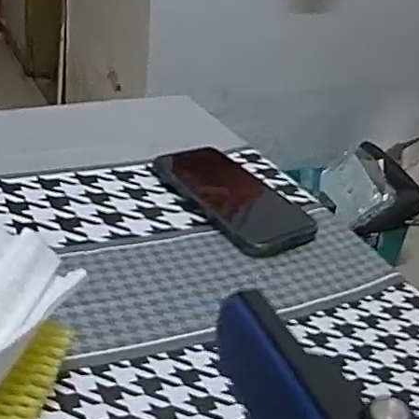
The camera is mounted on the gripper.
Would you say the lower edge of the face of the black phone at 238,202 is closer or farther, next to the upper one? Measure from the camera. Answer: closer
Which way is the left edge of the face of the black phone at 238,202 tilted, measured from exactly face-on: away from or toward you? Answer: toward me
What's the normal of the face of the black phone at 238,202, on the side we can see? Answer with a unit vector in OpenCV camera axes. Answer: (0.14, -0.85, -0.51)
